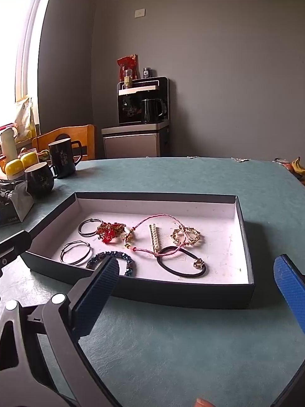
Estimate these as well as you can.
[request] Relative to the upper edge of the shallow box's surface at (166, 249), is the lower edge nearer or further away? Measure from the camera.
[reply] Nearer
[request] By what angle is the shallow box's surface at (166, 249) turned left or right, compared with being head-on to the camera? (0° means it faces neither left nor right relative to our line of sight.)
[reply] Left by 8°
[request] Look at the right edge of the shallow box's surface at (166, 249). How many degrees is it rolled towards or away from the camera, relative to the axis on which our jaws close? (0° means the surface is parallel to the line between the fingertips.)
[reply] Towards by 1°
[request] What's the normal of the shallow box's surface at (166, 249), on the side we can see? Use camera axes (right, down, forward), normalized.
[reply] x=-0.11, y=-0.88, z=-0.47
